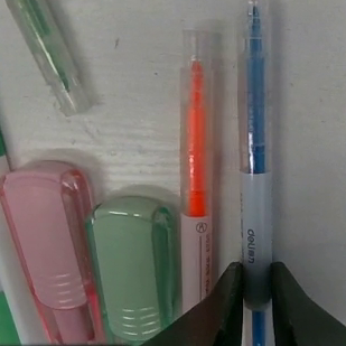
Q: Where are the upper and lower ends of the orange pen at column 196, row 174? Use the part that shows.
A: column 196, row 30 and column 197, row 311
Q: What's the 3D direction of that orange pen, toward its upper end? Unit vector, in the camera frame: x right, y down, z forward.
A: [-0.01, -0.98, -0.22]
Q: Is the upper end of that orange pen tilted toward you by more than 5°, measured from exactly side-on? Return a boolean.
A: true
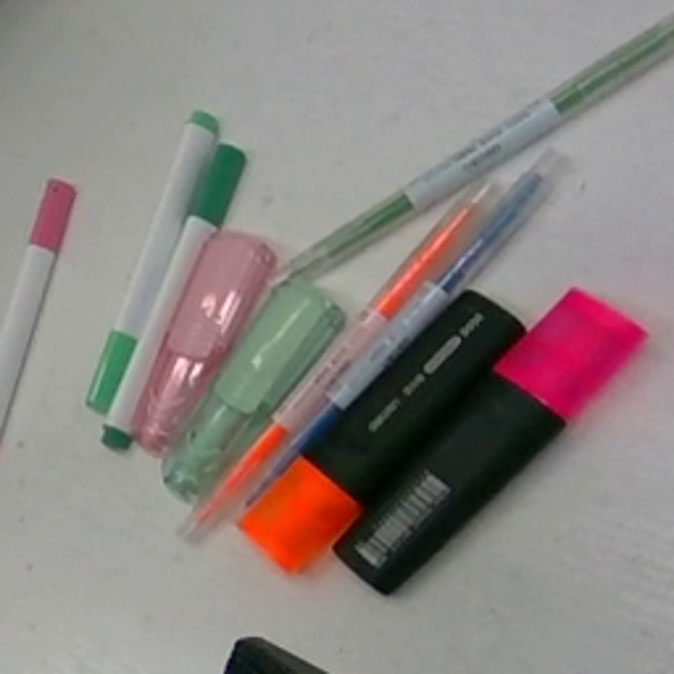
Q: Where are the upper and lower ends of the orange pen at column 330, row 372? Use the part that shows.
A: column 491, row 183 and column 188, row 538
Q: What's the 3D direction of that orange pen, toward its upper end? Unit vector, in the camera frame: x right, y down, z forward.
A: [0.62, -0.78, 0.08]
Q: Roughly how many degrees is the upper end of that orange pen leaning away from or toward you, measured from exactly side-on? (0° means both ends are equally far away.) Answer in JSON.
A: {"direction": "away", "degrees": 3}
